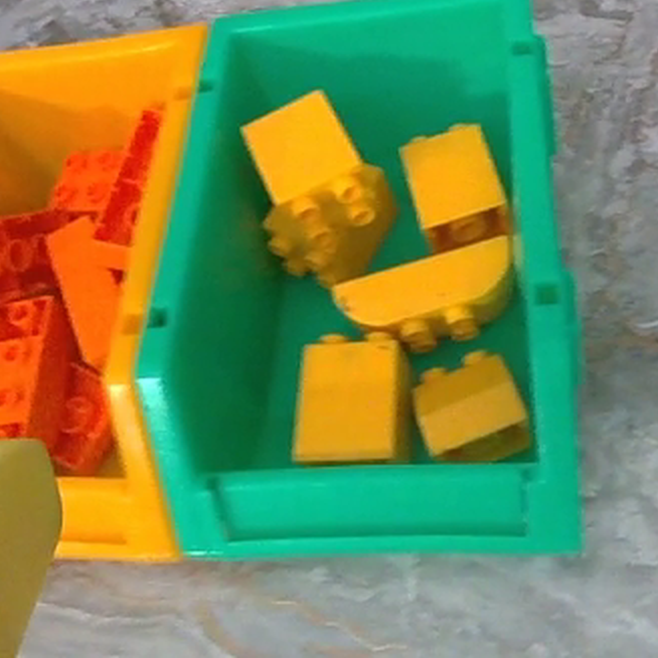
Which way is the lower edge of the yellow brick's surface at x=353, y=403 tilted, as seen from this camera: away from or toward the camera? toward
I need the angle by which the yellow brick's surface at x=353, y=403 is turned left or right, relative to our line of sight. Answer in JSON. {"direction": "left", "degrees": 15}
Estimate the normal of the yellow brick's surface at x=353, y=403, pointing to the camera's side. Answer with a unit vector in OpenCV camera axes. x=-0.26, y=-0.40, z=-0.88
